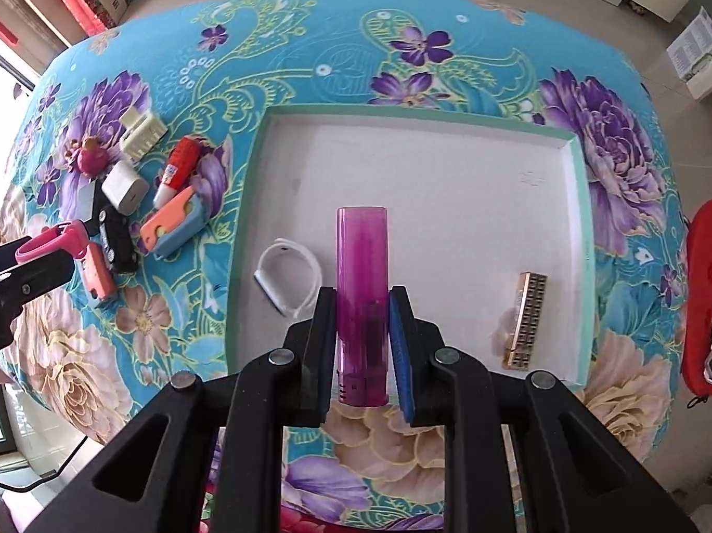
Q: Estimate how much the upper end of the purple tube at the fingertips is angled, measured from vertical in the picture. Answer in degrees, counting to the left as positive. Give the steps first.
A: Ends: upper column 360, row 206; lower column 364, row 407
Result: 1
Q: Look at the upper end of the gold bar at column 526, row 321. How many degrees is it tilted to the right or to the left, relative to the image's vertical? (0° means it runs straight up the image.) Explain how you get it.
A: Ends: upper column 534, row 272; lower column 515, row 370
Result: 11° right
